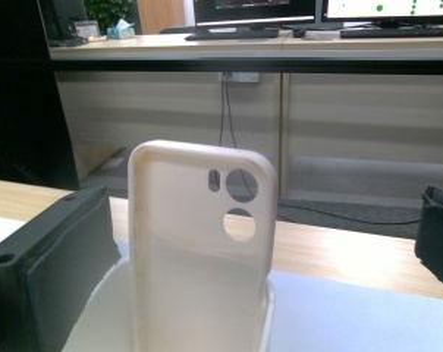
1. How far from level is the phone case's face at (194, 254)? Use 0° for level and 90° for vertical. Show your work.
Normal (right, down, forward): (-0.33, 0.21, -0.92)
Up: (-0.09, -0.84, -0.53)
Result: 70 degrees.
